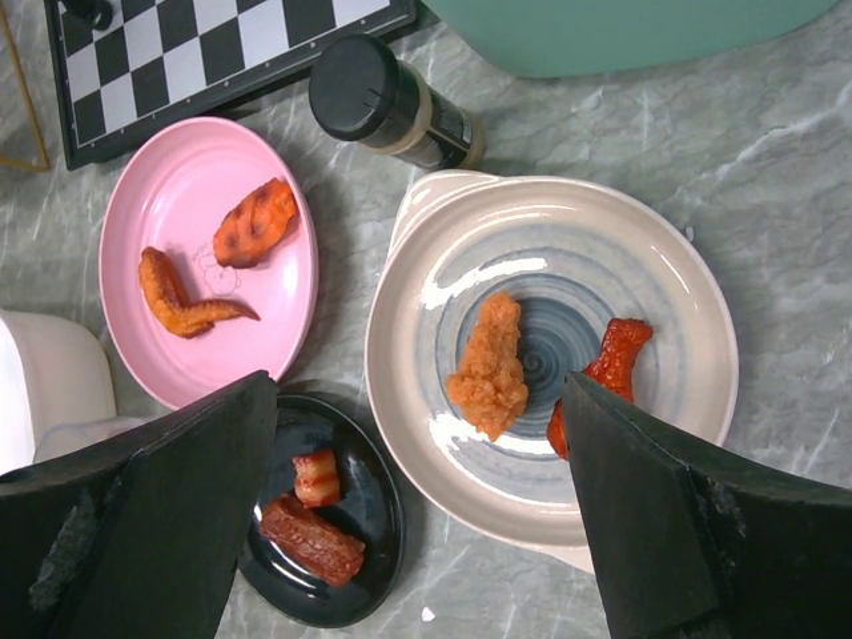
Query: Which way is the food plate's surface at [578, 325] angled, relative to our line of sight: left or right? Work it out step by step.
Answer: Normal (right, down, forward): (-0.44, 0.06, -0.90)
Result: left
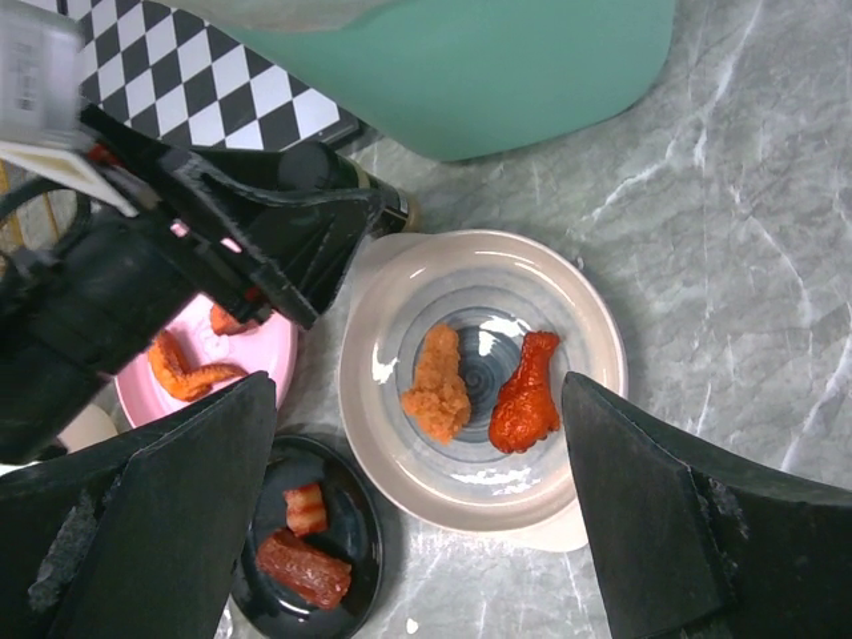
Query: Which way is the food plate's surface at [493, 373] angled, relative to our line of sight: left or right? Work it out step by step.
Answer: Normal (right, down, forward): (-0.43, -0.06, -0.90)
Result: left
